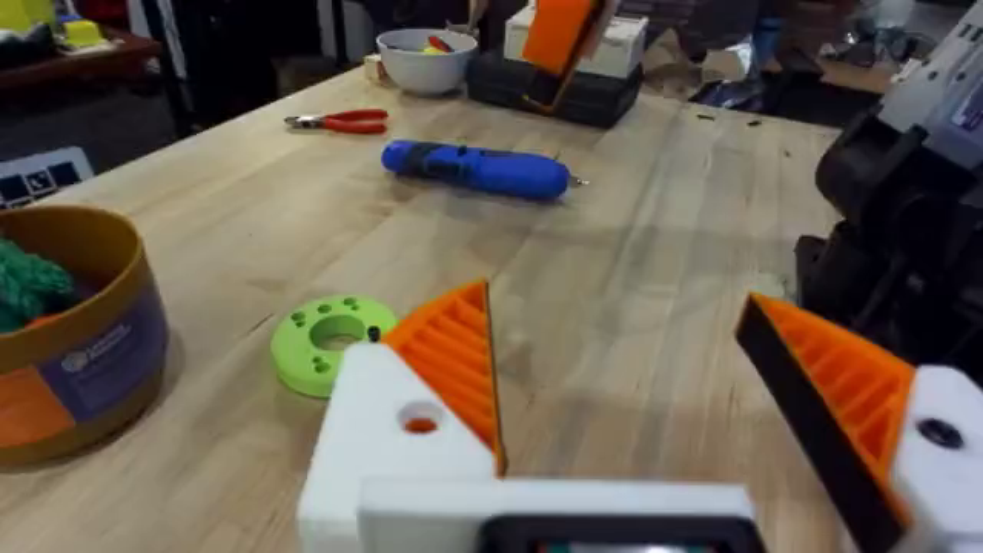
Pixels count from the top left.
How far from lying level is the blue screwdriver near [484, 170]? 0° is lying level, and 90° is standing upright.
1 degree
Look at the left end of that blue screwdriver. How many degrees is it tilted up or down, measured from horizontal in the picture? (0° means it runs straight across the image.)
10 degrees up
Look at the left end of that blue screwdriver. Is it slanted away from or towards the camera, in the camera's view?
Away
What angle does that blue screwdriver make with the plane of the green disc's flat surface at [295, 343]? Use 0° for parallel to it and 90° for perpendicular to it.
1 degree
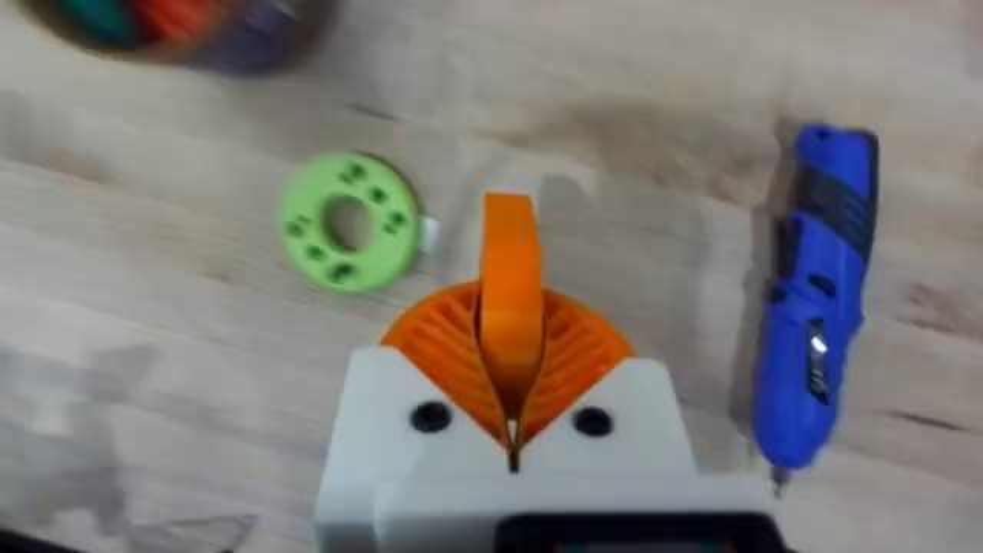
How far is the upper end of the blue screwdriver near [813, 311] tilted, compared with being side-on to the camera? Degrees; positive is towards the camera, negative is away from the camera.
7
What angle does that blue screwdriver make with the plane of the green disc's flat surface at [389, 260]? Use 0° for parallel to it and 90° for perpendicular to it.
4 degrees
